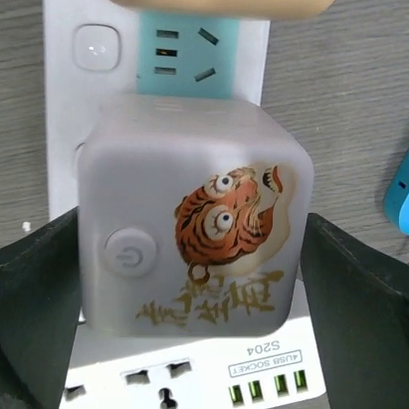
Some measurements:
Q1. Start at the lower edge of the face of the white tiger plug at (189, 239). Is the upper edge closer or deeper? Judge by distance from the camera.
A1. closer

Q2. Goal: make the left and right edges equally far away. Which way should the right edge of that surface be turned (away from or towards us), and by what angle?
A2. turn it 4° towards us

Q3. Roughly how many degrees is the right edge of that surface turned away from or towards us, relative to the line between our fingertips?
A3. 6° away

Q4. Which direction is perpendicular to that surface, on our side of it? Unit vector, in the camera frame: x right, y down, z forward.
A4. (0.10, 0.36, -0.93)

